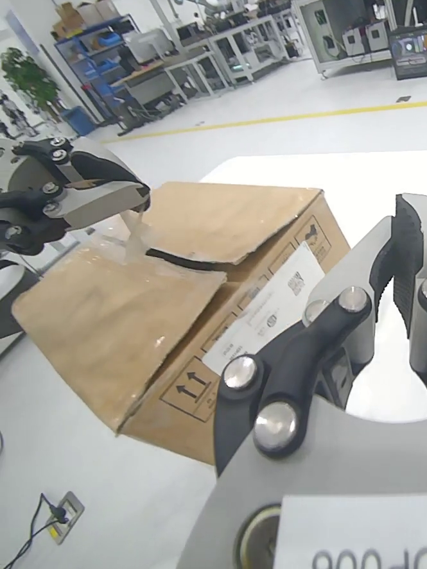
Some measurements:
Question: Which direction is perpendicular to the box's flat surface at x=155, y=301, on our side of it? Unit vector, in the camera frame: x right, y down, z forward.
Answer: [-0.58, -0.62, -0.53]

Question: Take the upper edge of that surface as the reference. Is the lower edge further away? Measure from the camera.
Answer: no

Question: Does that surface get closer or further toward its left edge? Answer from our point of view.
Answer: further

